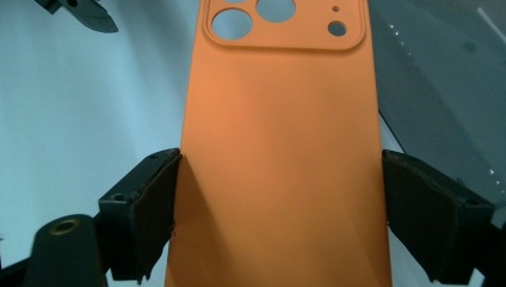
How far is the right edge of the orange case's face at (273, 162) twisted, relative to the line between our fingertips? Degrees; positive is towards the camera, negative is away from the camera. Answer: 2
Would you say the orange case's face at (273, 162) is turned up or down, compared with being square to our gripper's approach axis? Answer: Up.
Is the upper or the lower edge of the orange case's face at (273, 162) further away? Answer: The upper edge.
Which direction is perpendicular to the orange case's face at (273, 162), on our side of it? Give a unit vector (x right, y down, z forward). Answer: (-0.03, -0.23, -0.97)
